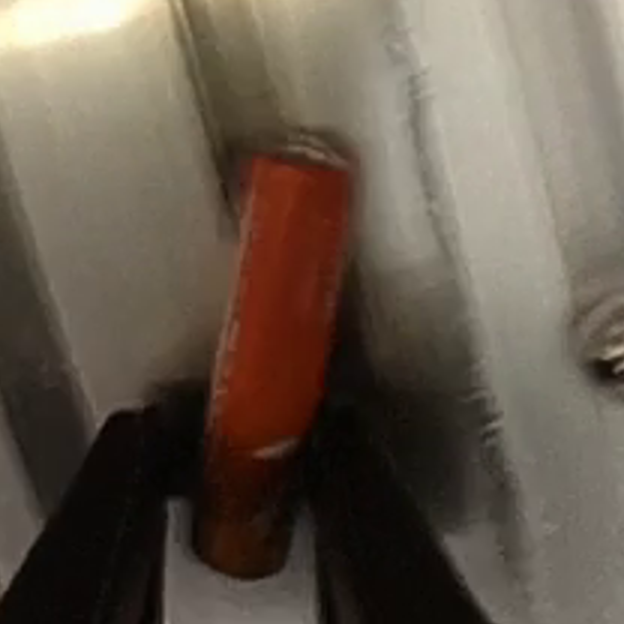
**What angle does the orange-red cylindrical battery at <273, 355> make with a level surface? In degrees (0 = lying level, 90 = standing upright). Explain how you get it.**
Ends: lower <226, 575>; upper <314, 134>
Axis, upper to lower (right, down, forward): [-0.18, 0.93, 0.33]
Up: [-0.08, 0.35, -0.93]
Result: 1°

